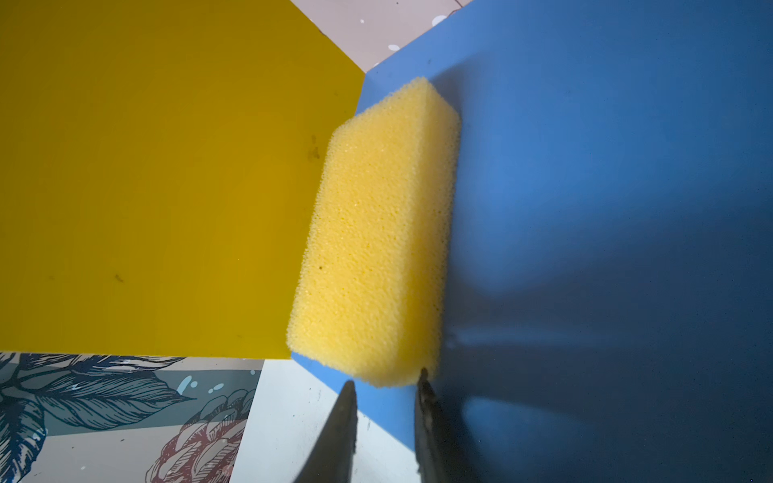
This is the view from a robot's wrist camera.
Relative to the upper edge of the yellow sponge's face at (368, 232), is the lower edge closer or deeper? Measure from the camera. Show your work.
Normal (right, down, forward): x=-0.62, y=-0.27, z=-0.73
Result: closer
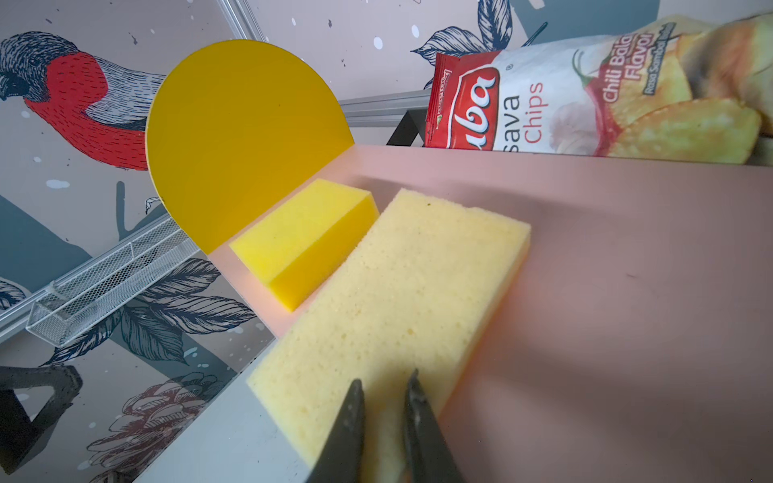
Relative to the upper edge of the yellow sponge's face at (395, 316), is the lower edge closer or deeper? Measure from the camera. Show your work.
Normal (right, down, forward): x=-0.26, y=-0.64, z=-0.72
Result: closer
